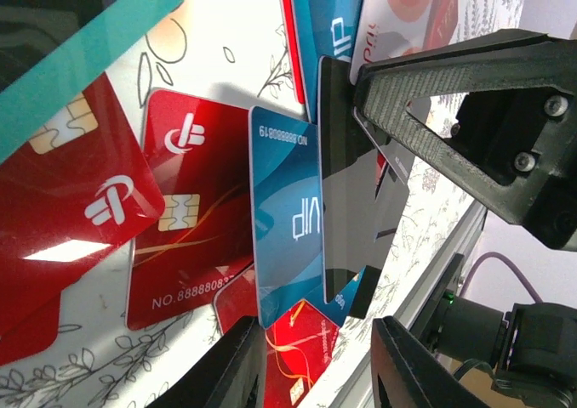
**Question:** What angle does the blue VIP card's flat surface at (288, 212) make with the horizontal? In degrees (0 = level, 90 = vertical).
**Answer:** 3 degrees

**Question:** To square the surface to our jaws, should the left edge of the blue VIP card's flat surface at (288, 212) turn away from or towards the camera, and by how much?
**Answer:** Turn it away from the camera by 59 degrees

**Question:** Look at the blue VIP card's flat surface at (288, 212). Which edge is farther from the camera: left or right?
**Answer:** Right

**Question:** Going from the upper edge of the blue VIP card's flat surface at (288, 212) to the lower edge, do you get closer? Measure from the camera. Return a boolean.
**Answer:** False

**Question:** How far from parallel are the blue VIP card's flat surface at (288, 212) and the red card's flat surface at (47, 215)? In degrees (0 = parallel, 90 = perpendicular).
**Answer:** 3 degrees

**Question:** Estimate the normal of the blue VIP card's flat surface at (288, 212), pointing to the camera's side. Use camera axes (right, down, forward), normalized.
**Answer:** x=0.82, y=0.20, z=-0.54

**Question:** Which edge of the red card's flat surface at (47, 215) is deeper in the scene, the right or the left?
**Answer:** Right

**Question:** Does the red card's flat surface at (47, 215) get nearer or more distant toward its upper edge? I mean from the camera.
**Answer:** Nearer

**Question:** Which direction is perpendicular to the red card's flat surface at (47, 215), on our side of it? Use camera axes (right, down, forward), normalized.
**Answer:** x=0.79, y=0.25, z=-0.55

